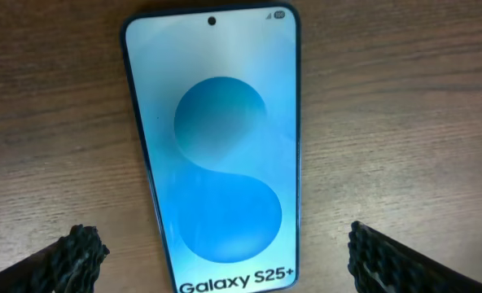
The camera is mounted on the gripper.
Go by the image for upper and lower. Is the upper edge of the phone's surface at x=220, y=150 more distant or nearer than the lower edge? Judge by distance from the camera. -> Nearer.
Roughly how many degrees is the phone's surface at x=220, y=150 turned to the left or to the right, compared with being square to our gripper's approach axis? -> 8 degrees right.
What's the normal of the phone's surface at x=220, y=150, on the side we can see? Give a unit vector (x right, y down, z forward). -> (0.18, 0.33, -0.93)
